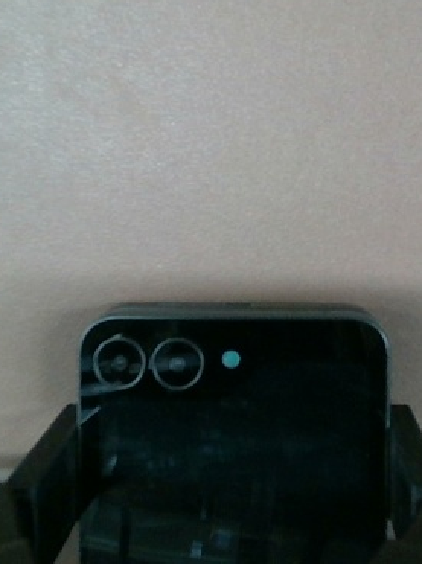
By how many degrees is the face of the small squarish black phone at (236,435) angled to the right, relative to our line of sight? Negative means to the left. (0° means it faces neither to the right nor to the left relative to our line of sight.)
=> -1
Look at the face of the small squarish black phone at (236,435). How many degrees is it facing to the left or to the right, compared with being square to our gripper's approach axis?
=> 3 deg right.
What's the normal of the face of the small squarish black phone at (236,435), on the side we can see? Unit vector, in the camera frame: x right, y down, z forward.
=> [-0.06, 0.04, -1.00]
